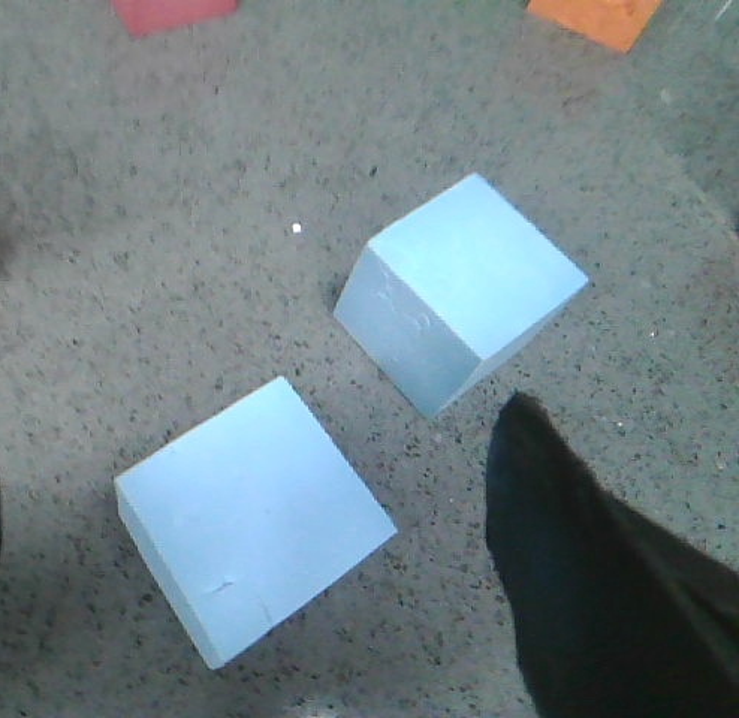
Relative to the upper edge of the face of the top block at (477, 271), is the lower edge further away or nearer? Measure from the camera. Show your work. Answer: Normal (right, down, forward): x=0.25, y=-0.44, z=-0.86
Result: nearer
